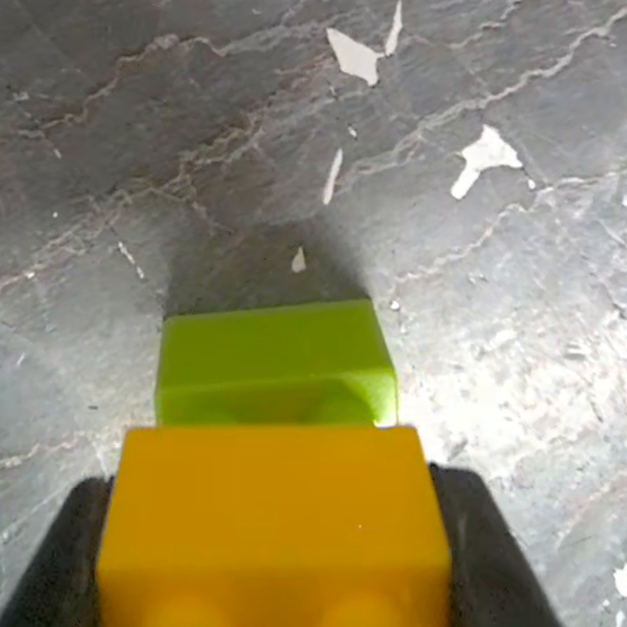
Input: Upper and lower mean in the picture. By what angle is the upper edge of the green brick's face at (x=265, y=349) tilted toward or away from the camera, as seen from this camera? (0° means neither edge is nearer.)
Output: 59 degrees away
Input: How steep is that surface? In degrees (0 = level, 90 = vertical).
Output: 87 degrees
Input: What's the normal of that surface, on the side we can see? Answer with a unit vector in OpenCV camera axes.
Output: x=-0.05, y=-0.87, z=-0.49
